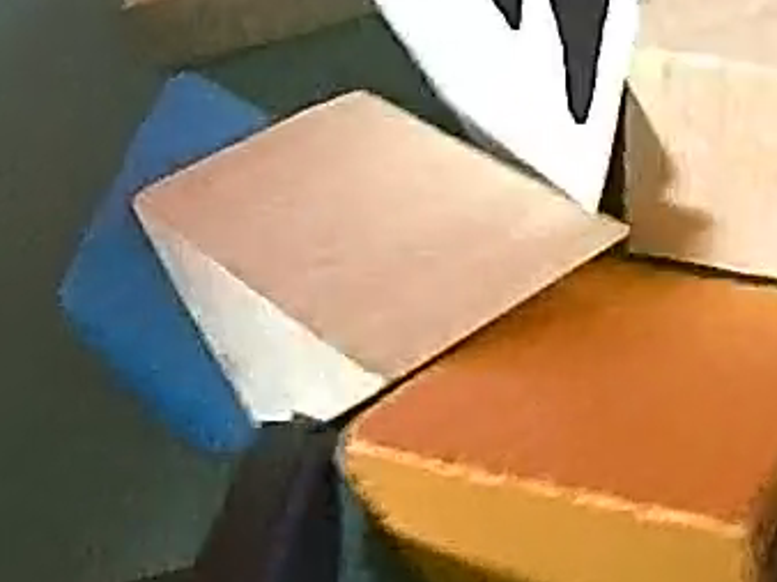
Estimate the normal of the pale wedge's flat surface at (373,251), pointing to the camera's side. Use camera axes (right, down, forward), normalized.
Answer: x=-0.03, y=-0.71, z=-0.71
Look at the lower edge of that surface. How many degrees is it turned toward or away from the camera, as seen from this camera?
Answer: toward by 47°
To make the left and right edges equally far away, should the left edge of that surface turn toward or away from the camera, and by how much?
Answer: turn it toward the camera by 3°
